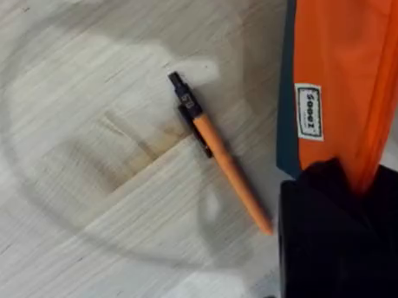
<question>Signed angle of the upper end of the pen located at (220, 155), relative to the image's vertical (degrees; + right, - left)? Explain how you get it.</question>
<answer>Ends: upper (169, 74); lower (270, 234)
Result: -32</answer>
